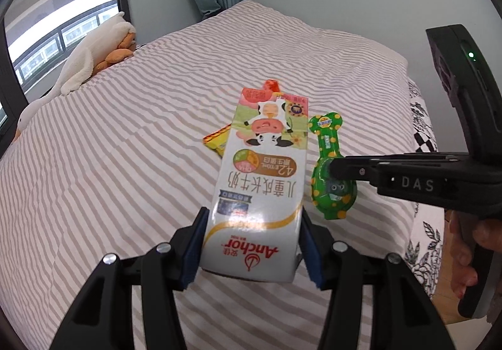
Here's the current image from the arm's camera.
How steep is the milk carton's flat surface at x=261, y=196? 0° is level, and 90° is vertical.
13 deg
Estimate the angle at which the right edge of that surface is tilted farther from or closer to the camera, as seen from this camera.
farther from the camera by 4 deg
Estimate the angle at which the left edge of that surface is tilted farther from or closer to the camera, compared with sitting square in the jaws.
0 deg
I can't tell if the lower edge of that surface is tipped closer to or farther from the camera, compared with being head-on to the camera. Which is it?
closer to the camera
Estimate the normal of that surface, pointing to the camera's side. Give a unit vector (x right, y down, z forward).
x=0.01, y=-0.35, z=-0.94
